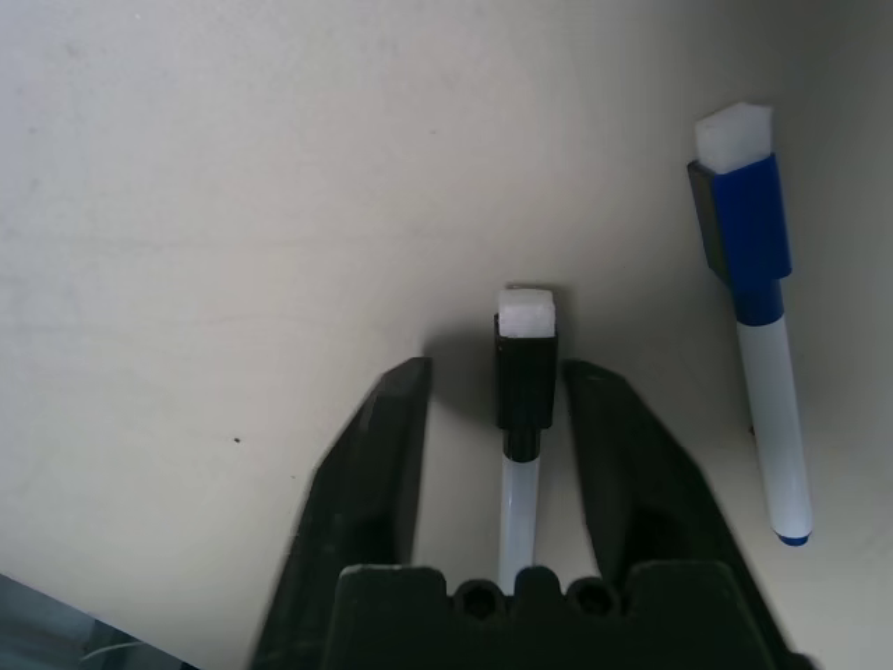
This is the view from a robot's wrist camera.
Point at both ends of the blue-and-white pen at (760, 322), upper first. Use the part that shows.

(724, 108) and (797, 545)

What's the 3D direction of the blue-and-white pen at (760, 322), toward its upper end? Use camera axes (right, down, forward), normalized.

x=-0.41, y=-0.78, z=-0.48

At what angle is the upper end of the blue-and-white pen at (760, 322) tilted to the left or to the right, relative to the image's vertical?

10° left

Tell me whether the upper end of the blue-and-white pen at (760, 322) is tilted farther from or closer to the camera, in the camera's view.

closer

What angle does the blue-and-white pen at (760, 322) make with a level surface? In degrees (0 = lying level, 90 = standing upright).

3°

